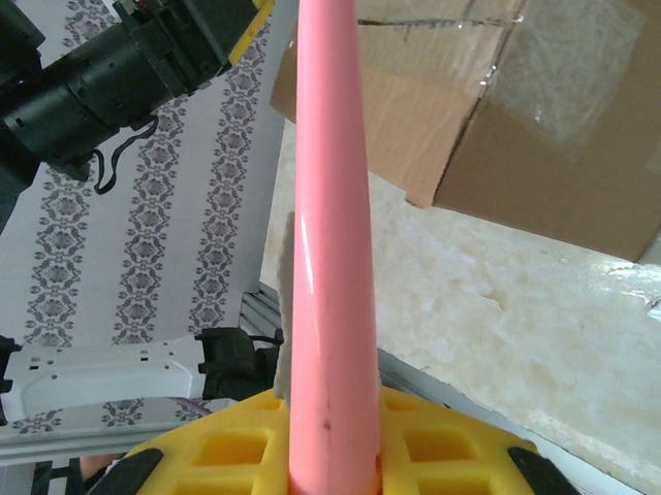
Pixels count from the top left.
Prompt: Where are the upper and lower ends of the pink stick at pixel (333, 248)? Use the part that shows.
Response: (325, 0) and (341, 494)

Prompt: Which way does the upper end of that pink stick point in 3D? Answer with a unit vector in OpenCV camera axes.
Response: [-0.03, -0.97, 0.23]

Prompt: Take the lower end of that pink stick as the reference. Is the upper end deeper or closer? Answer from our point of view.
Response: Deeper

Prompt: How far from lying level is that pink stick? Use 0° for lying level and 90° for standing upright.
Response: 2 degrees

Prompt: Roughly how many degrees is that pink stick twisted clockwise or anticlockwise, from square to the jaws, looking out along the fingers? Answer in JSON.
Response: {"direction": "anticlockwise", "degrees": 2}

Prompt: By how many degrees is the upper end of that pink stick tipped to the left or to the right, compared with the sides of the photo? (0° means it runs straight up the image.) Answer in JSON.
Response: {"direction": "left", "degrees": 2}

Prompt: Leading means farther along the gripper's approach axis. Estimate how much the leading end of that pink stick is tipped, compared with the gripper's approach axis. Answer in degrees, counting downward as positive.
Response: -51

